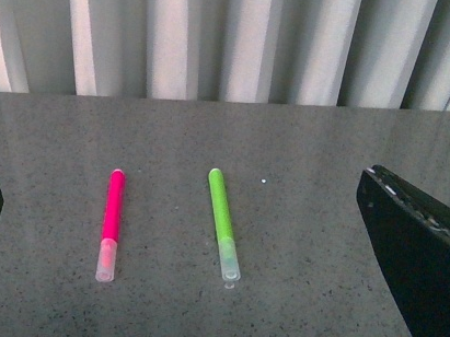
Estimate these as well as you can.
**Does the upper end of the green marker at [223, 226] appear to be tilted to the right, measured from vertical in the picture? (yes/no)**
no

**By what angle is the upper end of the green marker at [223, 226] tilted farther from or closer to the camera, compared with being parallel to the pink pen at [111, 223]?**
0°

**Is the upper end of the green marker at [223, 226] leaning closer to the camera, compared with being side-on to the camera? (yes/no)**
no

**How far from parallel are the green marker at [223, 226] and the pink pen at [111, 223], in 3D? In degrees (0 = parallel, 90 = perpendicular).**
0°

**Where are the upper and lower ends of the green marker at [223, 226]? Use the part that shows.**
[214, 168] and [233, 288]

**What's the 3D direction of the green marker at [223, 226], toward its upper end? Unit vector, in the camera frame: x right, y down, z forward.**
(-0.11, -0.66, 0.74)

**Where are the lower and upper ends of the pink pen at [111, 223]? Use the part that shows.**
[104, 282] and [118, 169]

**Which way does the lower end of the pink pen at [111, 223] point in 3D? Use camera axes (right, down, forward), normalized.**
(0.11, 0.66, -0.75)

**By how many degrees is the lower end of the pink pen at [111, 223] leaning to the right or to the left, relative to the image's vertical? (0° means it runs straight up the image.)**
7° to the left

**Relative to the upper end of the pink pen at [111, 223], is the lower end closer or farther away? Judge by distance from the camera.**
closer

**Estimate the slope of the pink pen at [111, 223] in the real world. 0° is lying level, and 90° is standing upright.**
2°

